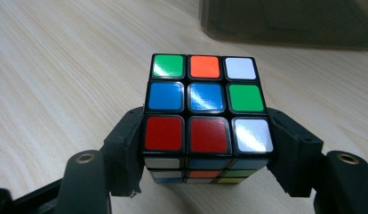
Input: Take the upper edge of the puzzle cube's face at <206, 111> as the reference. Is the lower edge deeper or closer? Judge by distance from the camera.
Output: Closer
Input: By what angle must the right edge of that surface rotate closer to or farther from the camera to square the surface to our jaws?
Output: Turn it 1° closer to the camera
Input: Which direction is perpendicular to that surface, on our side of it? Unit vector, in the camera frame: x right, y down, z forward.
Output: (0.01, -0.52, -0.85)
